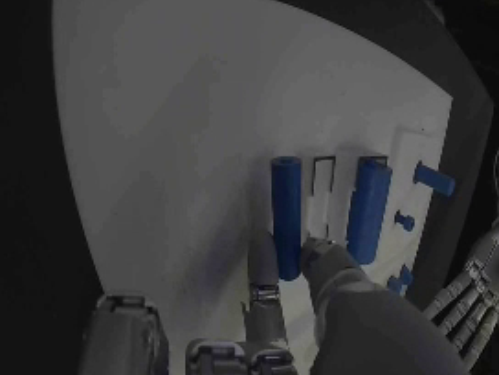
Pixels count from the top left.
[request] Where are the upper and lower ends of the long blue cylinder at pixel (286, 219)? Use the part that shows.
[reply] (284, 156) and (289, 280)
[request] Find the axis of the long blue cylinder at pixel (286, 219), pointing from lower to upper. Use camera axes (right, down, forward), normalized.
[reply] [-0.12, -0.95, -0.28]
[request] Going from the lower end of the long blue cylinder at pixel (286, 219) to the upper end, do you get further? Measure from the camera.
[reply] no
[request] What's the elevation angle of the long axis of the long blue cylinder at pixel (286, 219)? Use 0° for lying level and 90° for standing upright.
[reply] 1 deg
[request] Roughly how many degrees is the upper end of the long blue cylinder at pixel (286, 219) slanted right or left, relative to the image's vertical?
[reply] 3 deg left
